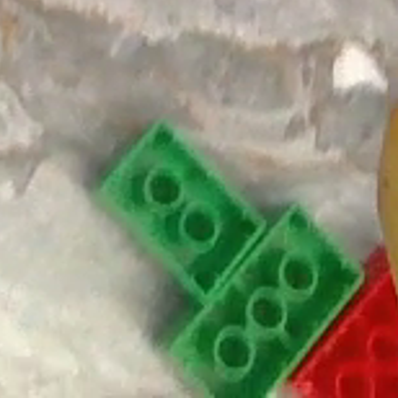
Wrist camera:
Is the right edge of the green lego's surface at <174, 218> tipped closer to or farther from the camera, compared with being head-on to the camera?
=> farther from the camera
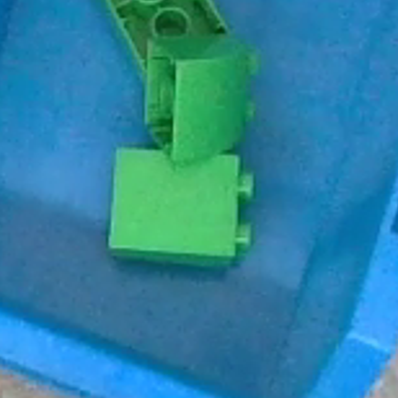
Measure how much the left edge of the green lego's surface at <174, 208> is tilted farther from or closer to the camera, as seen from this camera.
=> 1 degree closer to the camera
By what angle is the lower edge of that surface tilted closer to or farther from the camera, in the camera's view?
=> 10 degrees closer to the camera
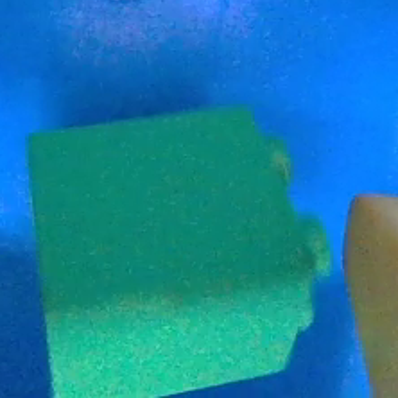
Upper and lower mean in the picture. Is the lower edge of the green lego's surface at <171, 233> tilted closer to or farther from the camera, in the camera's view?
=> closer to the camera
